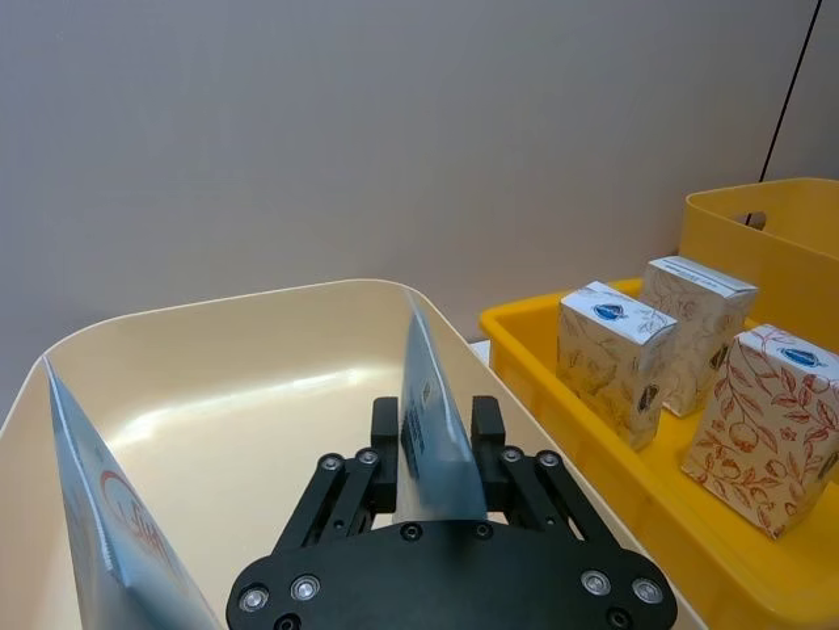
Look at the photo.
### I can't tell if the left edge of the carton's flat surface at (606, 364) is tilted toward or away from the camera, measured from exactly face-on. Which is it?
Away

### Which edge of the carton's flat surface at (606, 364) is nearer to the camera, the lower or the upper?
Upper

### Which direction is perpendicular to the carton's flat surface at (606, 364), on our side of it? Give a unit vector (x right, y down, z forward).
(-0.81, 0.38, -0.44)

